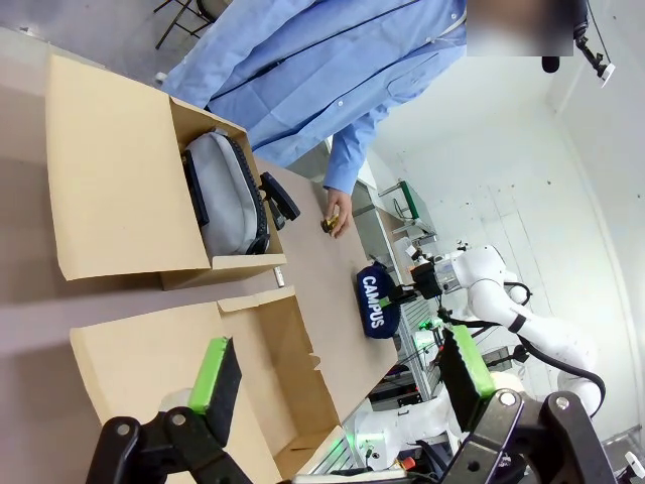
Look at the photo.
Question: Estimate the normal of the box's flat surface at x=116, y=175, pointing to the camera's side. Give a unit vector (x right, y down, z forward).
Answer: (0.87, -0.35, -0.35)

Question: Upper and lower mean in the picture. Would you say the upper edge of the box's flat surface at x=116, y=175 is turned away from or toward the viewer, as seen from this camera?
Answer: Away.

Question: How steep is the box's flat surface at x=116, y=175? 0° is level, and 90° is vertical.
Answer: 2 degrees.

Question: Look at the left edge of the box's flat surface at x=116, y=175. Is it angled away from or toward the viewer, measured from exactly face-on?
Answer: Toward.

